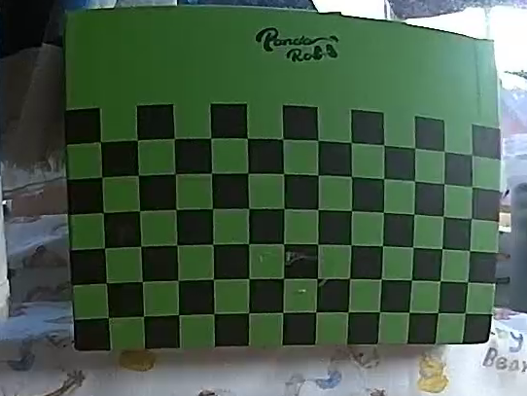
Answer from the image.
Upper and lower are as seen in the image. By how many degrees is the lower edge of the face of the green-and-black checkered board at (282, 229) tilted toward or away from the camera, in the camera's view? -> Away from the camera by 4°
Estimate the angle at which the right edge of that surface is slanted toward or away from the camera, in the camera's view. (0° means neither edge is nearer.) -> Away from the camera by 12°
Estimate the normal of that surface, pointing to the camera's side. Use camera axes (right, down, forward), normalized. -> (0.18, 0.01, -0.98)
